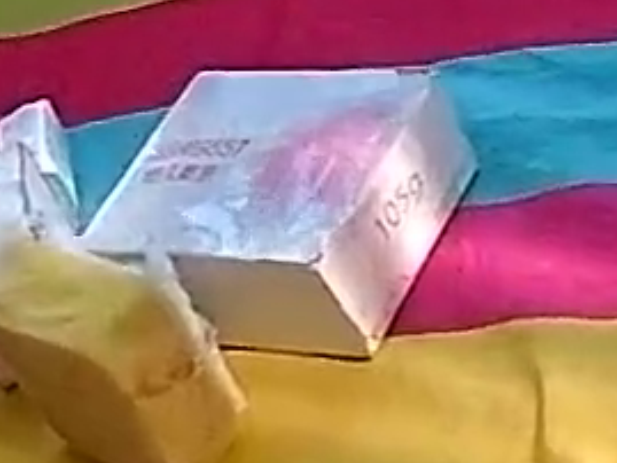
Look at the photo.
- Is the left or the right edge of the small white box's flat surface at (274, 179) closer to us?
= Right
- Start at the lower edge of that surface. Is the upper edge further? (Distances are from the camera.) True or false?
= True
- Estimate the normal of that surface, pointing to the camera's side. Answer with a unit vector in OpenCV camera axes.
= [-0.39, -0.70, -0.59]
